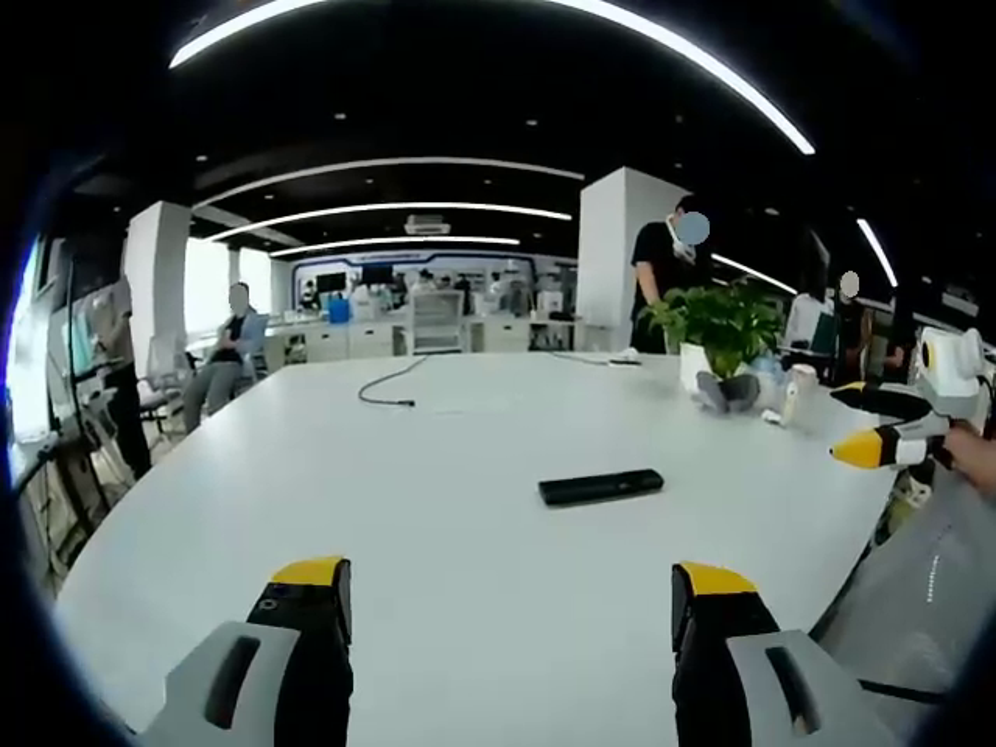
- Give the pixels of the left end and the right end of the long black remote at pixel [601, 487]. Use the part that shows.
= [539, 494] and [663, 478]
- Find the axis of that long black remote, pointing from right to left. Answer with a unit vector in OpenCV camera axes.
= (-0.99, 0.01, -0.14)
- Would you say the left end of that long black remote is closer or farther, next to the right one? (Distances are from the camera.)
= Closer
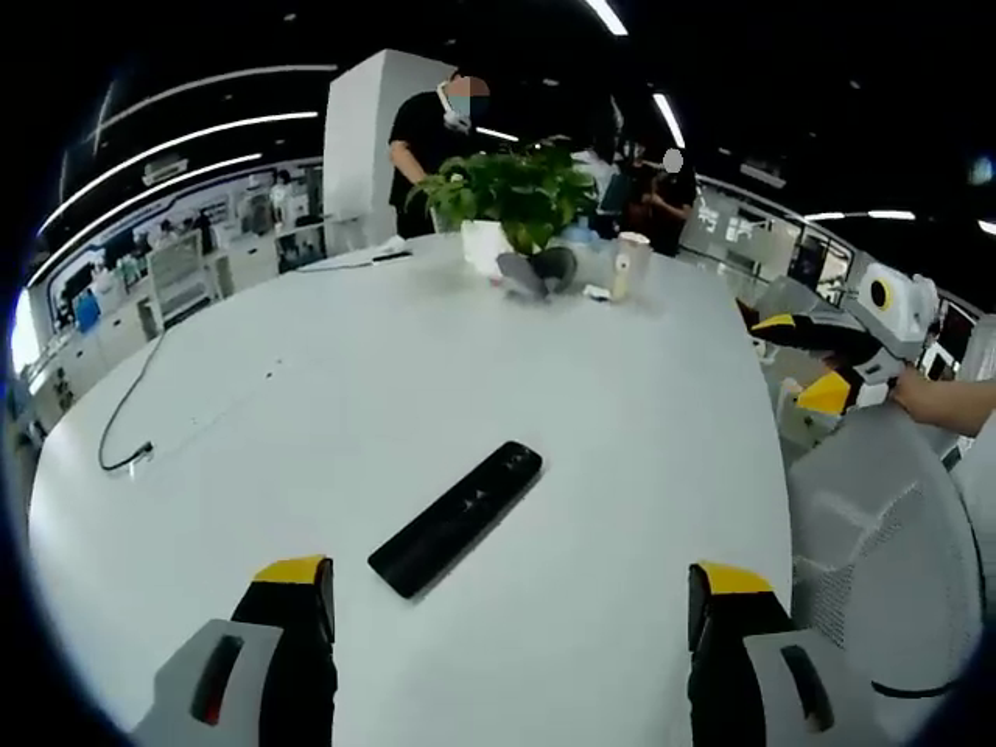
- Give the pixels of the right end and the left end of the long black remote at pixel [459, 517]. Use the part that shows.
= [530, 447] and [387, 584]
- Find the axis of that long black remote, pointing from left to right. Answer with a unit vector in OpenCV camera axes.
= (0.61, -0.40, 0.68)
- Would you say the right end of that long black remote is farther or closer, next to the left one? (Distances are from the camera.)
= Farther
